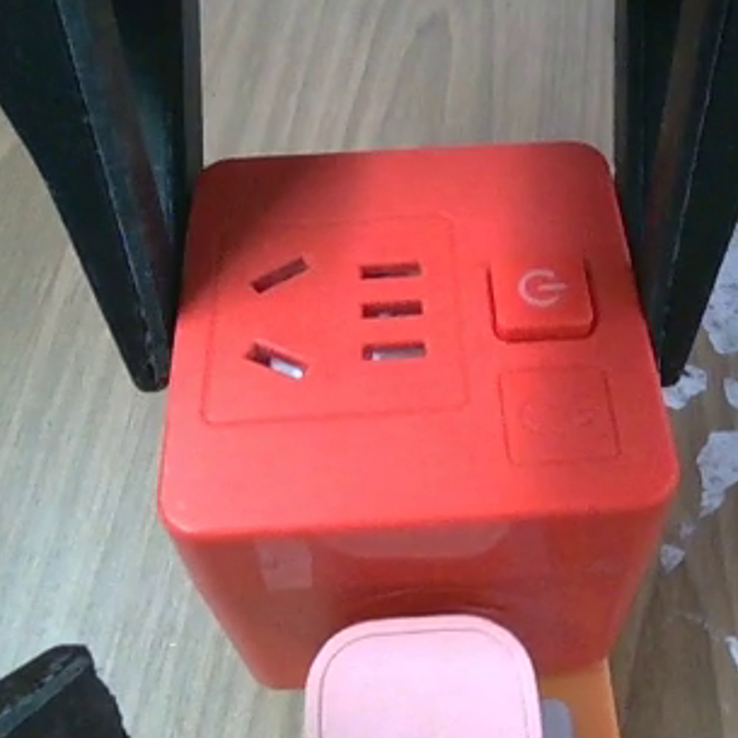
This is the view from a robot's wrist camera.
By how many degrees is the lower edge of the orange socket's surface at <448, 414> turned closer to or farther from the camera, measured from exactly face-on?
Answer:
Closer to the camera by 31 degrees
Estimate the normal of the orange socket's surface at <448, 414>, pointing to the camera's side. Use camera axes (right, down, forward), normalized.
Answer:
[-0.08, -0.55, -0.83]
